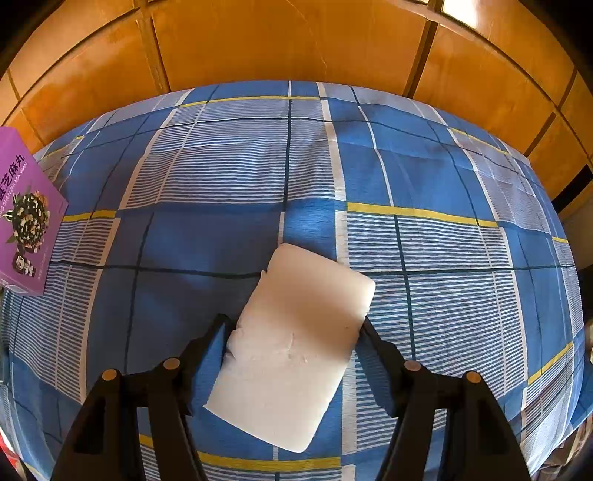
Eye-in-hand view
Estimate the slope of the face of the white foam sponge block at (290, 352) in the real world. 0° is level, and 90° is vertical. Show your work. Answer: Normal (right, down, forward): [0.00, -0.45, -0.89]
Up: [0.06, -0.46, -0.89]
Result: 3 deg
